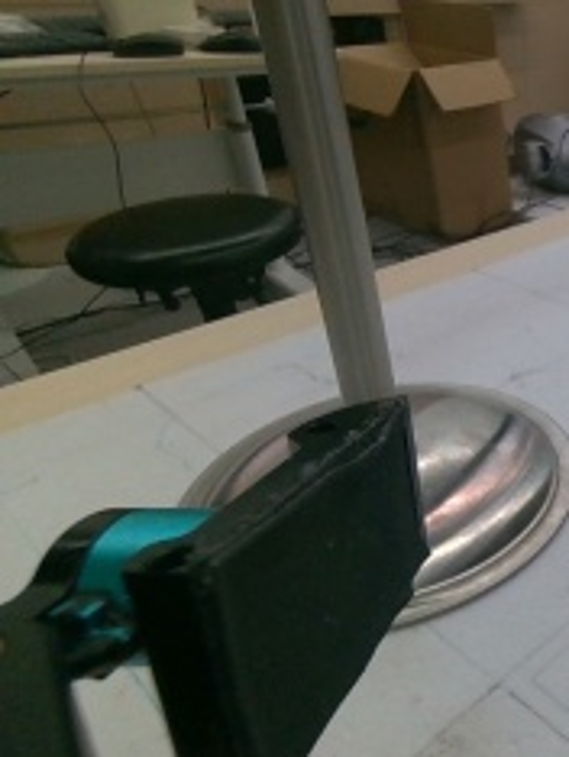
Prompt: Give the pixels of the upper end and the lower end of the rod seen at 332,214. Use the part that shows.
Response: 289,0 and 369,399

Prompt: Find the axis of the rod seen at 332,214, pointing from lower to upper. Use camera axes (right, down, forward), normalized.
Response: x=-0.21, y=-0.86, z=-0.46

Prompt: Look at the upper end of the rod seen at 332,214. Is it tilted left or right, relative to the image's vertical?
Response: left

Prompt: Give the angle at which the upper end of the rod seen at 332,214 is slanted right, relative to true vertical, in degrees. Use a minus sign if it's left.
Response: 0

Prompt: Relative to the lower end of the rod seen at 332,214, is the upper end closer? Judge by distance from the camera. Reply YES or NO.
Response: YES

